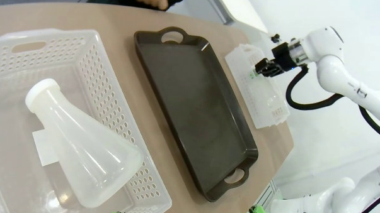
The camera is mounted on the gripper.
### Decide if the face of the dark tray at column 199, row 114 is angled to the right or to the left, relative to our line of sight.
right

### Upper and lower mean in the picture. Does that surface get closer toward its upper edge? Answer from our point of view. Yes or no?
no

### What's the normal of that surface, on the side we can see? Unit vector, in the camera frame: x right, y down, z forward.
[0.70, -0.37, -0.61]

